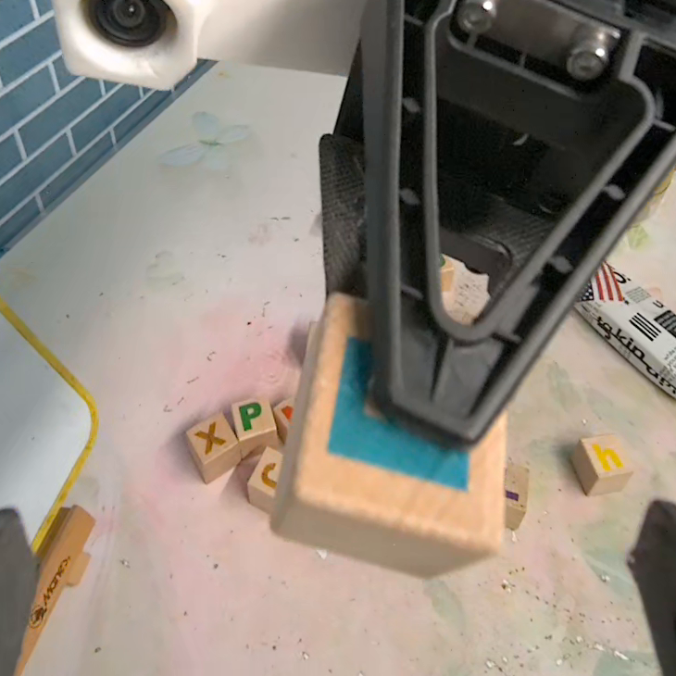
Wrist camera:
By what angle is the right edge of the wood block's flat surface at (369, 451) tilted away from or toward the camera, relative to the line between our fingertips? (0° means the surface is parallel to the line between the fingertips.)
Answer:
8 deg away
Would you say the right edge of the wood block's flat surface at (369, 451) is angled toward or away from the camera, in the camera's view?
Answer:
away
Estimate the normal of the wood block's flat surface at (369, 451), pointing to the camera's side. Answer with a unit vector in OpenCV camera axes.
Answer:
x=0.14, y=-0.26, z=-0.96
